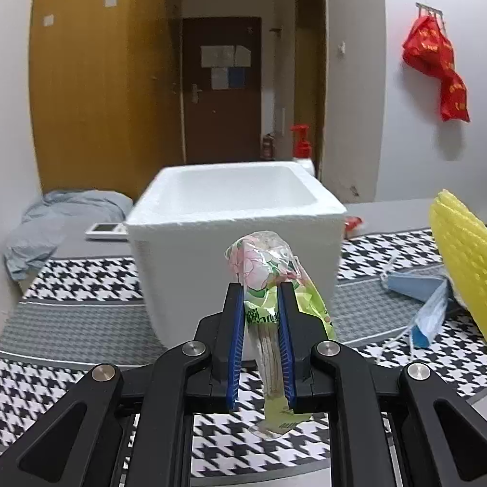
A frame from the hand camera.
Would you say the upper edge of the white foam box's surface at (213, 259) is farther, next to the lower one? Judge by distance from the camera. No.
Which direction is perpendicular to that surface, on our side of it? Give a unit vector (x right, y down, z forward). (0.08, 0.47, -0.88)
